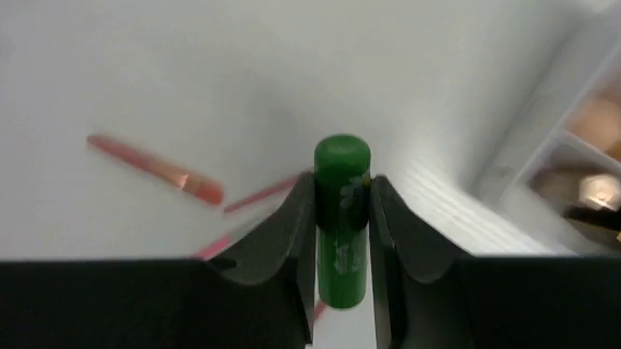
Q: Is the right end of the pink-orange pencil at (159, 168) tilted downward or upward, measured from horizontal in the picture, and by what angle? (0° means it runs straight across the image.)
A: 25 degrees downward
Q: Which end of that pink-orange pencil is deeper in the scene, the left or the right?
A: the left end
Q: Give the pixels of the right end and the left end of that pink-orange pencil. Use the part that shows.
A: (223, 198) and (88, 135)
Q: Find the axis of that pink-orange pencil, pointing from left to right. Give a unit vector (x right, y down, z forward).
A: (0.91, 0.40, -0.15)
